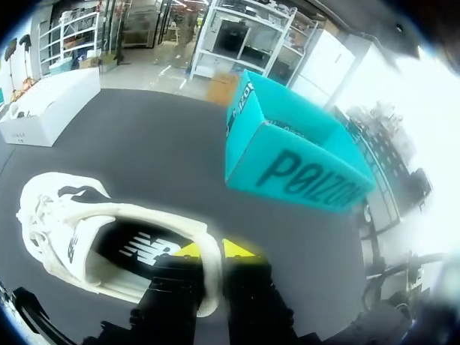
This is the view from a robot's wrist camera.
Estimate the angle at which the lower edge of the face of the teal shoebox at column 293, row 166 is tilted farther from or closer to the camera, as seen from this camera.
49° farther from the camera

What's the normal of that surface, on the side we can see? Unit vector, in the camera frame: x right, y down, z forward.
(-0.03, 0.76, -0.64)

